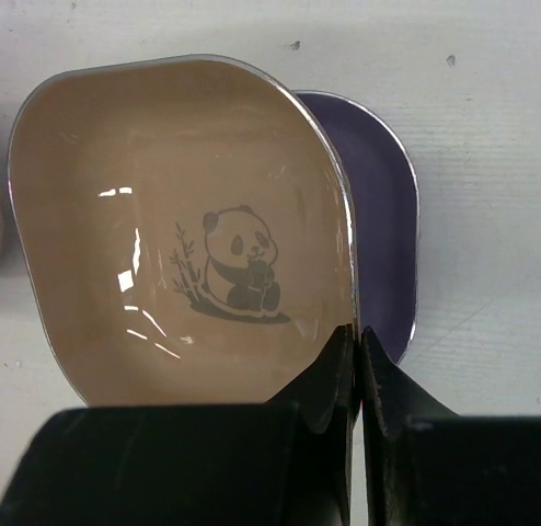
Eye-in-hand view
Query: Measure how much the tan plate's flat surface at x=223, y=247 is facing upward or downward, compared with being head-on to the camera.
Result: 12° downward.
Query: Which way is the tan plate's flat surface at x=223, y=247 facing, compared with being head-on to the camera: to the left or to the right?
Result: To the left.
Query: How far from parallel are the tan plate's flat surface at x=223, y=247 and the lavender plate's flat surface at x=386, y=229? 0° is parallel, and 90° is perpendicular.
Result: 11°.
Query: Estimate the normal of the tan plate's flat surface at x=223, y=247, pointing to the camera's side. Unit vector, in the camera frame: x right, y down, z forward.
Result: [-0.37, 0.22, -0.90]
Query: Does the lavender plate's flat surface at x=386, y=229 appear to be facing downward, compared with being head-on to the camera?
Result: Yes.
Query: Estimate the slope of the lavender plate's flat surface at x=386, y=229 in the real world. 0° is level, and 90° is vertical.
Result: 10°.
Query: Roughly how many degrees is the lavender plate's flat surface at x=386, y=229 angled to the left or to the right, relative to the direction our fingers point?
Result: 1° to the left.
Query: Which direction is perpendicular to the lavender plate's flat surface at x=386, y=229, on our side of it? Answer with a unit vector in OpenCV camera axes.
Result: [-0.21, 0.33, -0.92]
